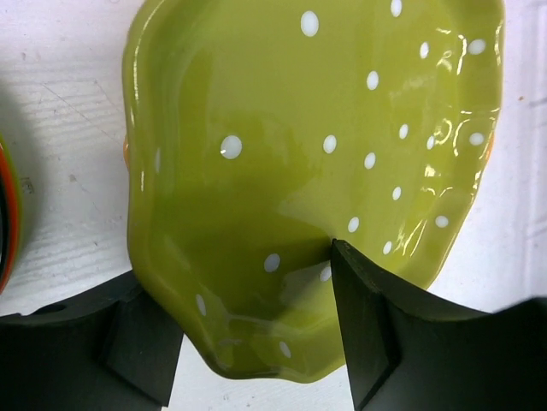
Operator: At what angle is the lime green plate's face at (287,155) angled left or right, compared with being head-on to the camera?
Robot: 35 degrees right.
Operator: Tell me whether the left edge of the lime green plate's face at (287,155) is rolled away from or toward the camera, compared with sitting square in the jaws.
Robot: Toward the camera.
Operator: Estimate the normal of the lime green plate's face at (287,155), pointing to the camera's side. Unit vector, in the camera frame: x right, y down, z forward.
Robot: [0.54, 0.15, -0.83]
